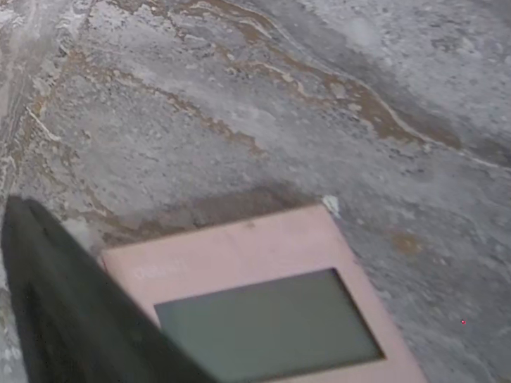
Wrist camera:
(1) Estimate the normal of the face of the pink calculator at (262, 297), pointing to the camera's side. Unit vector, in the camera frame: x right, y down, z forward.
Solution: x=0.46, y=-0.14, z=-0.88
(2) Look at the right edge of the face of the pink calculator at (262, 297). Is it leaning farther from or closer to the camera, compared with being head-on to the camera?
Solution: Farther from the camera
